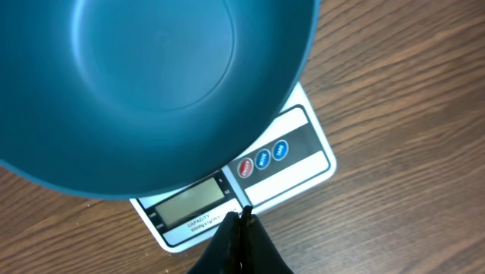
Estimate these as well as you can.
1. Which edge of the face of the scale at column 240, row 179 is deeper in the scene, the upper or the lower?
The lower edge.
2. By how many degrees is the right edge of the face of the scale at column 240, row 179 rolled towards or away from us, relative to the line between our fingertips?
2° away from us.
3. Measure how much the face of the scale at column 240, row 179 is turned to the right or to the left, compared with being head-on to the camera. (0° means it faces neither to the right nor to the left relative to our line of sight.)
1° to the right.
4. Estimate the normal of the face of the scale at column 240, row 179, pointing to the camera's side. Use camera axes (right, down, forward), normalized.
(0.02, 0.18, -0.98)
